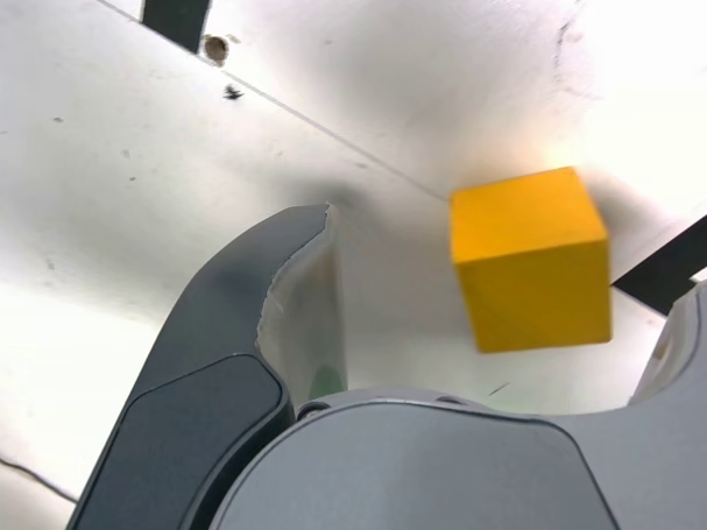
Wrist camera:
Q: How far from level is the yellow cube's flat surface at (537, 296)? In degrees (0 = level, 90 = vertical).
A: 4 degrees
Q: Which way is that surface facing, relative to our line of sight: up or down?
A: down
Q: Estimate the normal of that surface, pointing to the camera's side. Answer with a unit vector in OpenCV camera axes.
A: x=-0.17, y=0.58, z=-0.80
